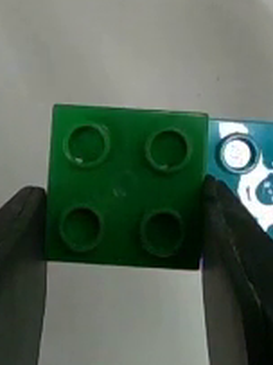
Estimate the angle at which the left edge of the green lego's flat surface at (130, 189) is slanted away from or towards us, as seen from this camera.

away from us by 1 degree

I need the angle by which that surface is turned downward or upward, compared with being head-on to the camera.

downward by 1 degree

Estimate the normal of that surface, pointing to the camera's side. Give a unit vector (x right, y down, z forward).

(0.00, 0.01, -1.00)

